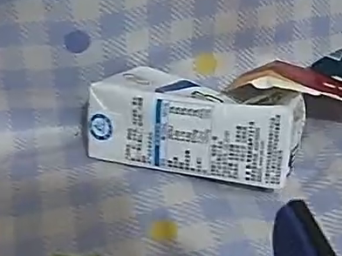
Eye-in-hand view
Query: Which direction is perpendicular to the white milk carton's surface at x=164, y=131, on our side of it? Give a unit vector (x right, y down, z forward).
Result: (-0.39, 0.27, -0.88)
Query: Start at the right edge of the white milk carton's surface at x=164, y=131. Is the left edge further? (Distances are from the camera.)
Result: yes
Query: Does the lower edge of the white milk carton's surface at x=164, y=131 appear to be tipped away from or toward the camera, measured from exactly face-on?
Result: away
